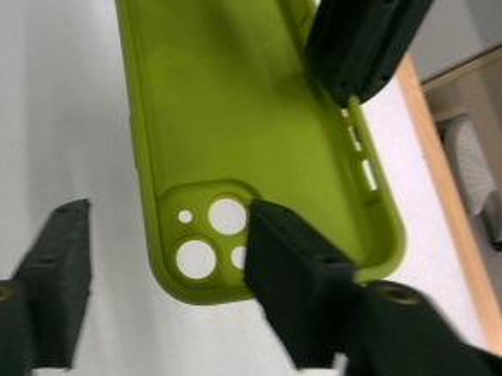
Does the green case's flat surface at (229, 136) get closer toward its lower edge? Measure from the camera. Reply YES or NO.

YES

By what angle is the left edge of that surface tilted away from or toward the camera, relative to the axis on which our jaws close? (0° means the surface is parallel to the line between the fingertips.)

3 degrees away.

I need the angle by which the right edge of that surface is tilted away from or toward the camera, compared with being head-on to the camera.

12 degrees away.

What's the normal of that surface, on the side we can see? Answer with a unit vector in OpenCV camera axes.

[0.23, -0.37, -0.90]

